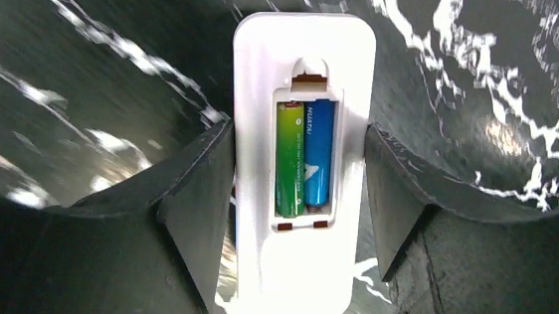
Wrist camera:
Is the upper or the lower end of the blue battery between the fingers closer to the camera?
the upper end

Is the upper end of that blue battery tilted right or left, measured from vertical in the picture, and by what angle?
right by 1°

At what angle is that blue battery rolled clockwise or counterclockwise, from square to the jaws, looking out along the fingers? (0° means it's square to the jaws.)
0°

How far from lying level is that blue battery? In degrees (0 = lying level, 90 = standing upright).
4°

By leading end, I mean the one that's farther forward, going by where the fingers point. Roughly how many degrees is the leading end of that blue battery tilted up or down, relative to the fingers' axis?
up by 52°

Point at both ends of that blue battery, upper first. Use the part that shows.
<320, 99> and <317, 209>

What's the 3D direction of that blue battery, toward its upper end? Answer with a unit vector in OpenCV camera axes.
[-0.01, -0.92, -0.39]

